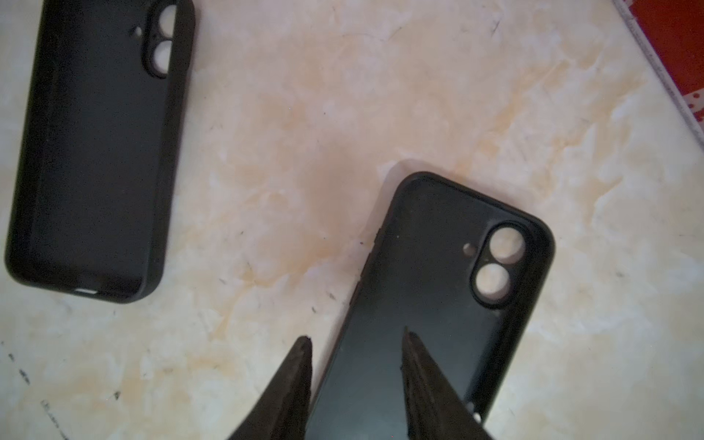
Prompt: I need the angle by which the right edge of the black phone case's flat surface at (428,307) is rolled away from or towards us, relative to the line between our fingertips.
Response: 3 degrees towards.

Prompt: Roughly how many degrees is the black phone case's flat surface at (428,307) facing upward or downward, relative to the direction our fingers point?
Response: 27 degrees up.

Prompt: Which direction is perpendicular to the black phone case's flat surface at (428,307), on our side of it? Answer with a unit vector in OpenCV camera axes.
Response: (-0.06, 0.02, -1.00)

